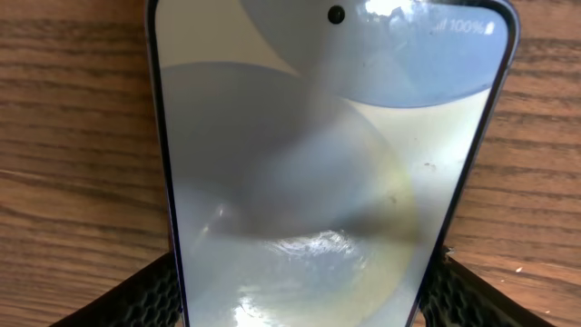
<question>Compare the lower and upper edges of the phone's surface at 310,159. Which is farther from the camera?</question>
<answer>The lower edge</answer>
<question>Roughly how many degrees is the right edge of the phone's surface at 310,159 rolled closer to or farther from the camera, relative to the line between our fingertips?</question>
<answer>0 degrees</answer>
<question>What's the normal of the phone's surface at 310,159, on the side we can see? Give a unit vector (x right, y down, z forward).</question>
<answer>[-0.01, 0.42, -0.91]</answer>
